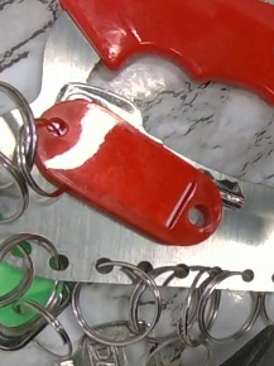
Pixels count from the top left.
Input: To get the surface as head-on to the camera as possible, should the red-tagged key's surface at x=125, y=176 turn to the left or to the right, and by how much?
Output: Turn it 10 degrees left.
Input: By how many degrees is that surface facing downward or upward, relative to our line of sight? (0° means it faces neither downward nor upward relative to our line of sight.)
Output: 9 degrees up.
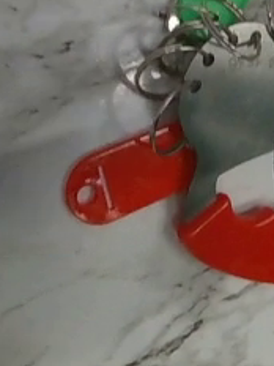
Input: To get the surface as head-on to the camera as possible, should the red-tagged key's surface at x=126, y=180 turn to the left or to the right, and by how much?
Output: Turn it 26 degrees left.
